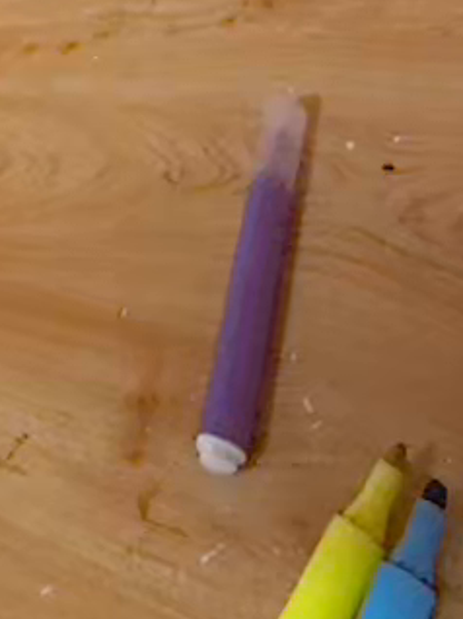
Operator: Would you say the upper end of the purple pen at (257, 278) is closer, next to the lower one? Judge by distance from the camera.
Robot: nope
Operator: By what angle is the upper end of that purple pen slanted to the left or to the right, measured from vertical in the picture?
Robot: 11 degrees right
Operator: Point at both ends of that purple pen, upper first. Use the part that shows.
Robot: (293, 93) and (219, 472)
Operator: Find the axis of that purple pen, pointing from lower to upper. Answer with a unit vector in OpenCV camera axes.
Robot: [0.22, -0.84, 0.49]
